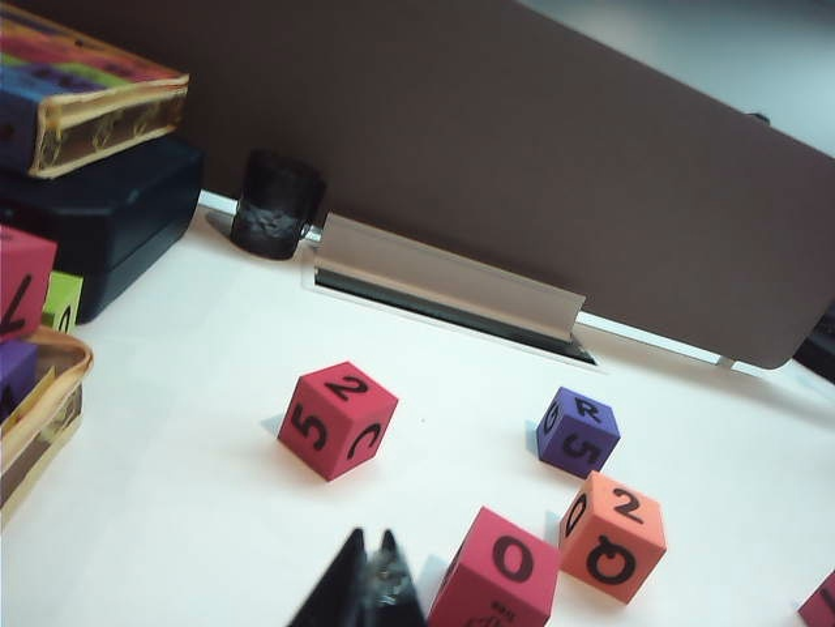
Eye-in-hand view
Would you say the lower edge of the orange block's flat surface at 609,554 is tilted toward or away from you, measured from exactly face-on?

Away from me

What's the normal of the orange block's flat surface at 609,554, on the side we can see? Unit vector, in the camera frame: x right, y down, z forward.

x=-0.27, y=0.29, z=-0.92

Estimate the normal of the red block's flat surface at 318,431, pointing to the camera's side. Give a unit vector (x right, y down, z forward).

x=-0.52, y=0.12, z=-0.85

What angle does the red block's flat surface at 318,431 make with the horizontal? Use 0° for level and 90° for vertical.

88 degrees

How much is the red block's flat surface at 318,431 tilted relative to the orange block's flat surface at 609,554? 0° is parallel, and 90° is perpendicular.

18 degrees

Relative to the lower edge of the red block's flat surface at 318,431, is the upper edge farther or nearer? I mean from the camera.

Nearer

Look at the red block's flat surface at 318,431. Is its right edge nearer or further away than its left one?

Nearer

